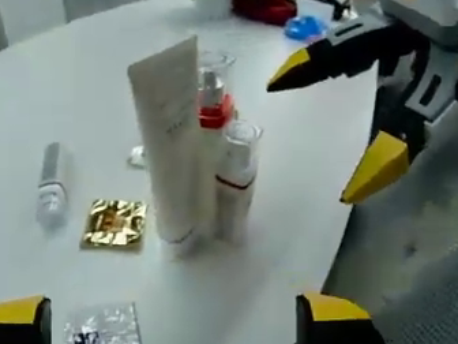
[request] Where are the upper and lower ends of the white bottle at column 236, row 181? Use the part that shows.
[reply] column 243, row 121 and column 226, row 241
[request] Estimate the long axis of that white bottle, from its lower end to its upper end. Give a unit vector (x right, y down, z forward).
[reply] [0.09, -0.75, -0.65]
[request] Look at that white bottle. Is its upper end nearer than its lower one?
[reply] yep
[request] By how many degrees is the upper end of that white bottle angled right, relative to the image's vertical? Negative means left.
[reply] 8
